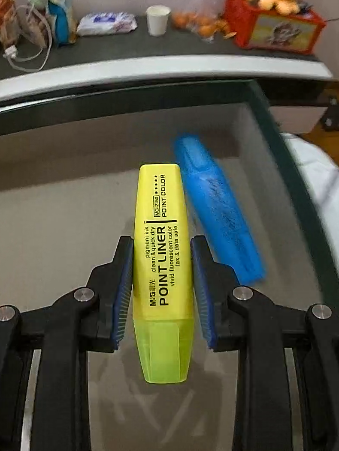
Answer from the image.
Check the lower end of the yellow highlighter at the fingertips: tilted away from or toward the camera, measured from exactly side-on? Toward
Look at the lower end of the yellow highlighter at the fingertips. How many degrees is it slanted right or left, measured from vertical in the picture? Right by 1 degree
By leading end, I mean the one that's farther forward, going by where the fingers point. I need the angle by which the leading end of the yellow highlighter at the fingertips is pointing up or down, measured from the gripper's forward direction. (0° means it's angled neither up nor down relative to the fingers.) Up by 45 degrees
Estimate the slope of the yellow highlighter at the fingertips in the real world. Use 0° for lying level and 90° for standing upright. 2 degrees
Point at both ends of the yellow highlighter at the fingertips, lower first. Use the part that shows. column 164, row 383 and column 159, row 164
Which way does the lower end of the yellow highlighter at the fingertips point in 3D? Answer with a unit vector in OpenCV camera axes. [0.03, 0.95, -0.32]
